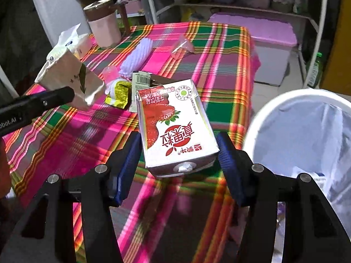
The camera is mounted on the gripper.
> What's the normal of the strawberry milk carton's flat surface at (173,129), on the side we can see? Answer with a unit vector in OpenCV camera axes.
[-0.10, -0.51, -0.85]
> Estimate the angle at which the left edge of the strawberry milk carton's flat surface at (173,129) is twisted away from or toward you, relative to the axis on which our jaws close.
6 degrees away
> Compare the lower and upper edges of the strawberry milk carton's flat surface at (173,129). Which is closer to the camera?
lower
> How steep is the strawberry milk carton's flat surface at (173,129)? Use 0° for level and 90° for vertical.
5 degrees
